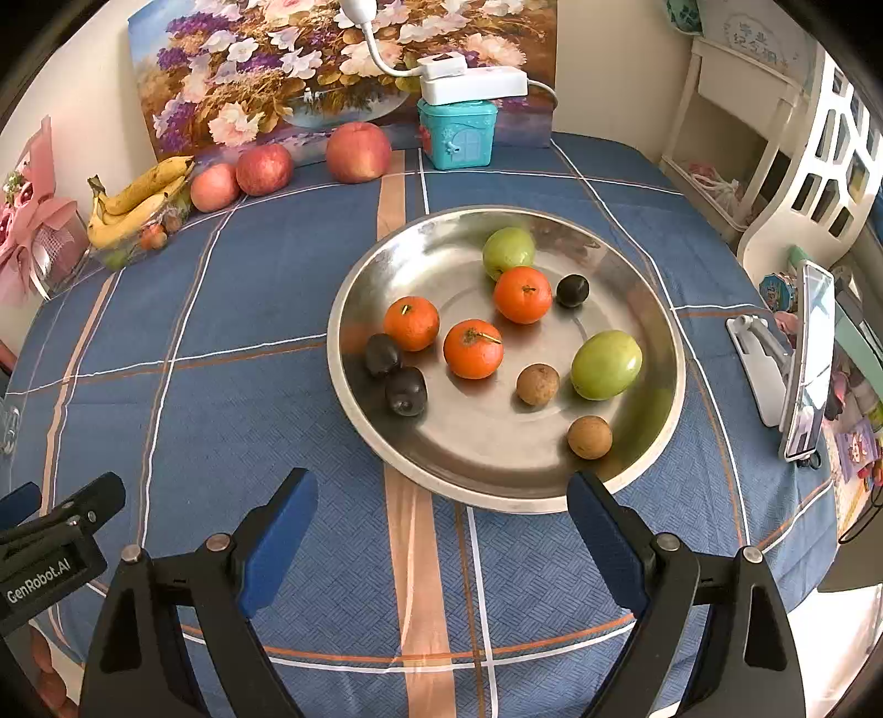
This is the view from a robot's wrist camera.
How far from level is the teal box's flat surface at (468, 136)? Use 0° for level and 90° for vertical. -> 88°
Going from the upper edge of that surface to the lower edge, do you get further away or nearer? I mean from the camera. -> Further away
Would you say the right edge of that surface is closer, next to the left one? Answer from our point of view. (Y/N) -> N
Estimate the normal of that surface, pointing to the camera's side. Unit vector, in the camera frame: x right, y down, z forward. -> [0.28, 0.84, -0.47]
